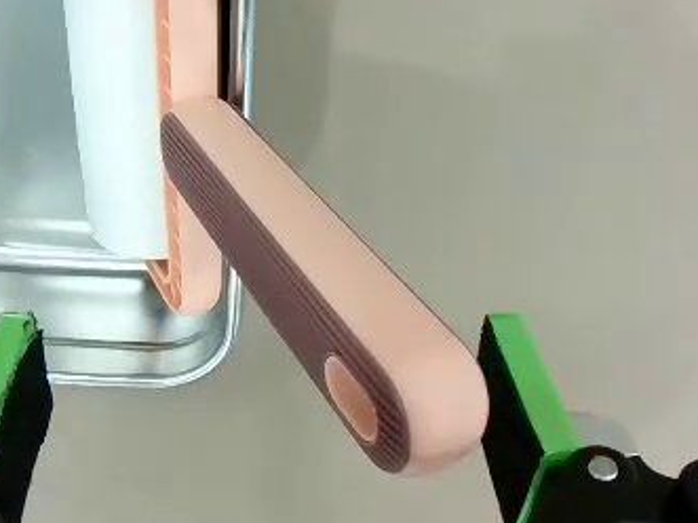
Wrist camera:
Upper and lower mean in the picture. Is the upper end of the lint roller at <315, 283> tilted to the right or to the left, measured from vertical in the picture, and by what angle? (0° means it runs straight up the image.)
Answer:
39° to the left.
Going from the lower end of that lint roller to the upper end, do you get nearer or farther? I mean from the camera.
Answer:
Farther.
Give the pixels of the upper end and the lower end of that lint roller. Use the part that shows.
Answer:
<172, 106> and <461, 457>
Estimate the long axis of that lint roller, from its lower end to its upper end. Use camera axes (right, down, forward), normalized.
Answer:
x=-0.52, y=-0.57, z=0.64
